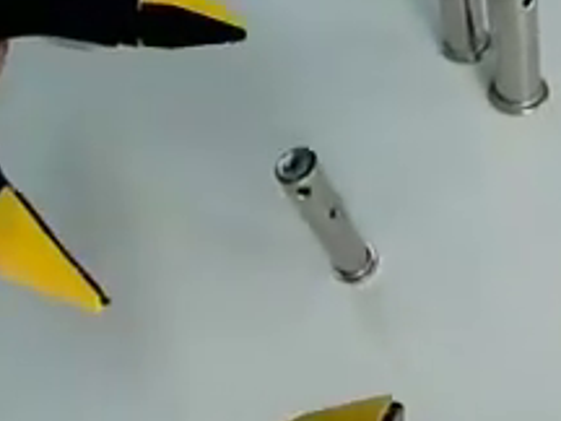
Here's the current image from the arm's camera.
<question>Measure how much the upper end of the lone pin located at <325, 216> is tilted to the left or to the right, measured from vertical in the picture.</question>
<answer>32 degrees left</answer>
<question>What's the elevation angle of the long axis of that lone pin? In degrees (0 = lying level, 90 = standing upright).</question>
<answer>89 degrees</answer>
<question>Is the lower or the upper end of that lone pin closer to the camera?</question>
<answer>upper</answer>
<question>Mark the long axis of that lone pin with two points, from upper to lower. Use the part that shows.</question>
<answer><287, 151> and <366, 279></answer>
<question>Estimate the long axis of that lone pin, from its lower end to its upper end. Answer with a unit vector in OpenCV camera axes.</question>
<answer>x=-0.39, y=-0.52, z=-0.76</answer>
